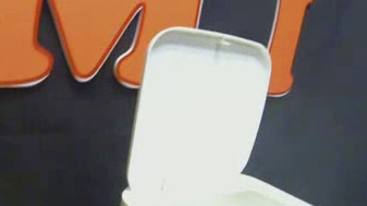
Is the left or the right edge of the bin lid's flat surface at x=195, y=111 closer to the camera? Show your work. Normal (right, down, forward): (0.66, 0.24, -0.71)
Result: Left.
